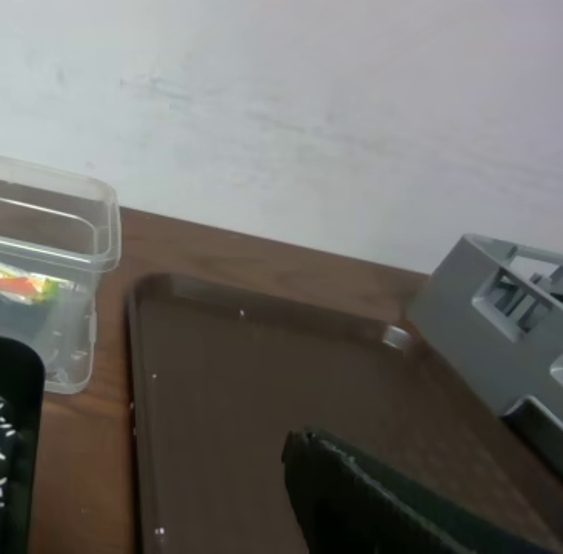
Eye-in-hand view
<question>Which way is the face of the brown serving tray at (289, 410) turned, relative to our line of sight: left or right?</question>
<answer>Right.</answer>
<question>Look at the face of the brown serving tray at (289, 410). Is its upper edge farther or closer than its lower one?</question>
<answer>Farther.</answer>
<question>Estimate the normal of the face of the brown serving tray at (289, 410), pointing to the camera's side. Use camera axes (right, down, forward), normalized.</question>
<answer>[0.40, -0.82, -0.40]</answer>
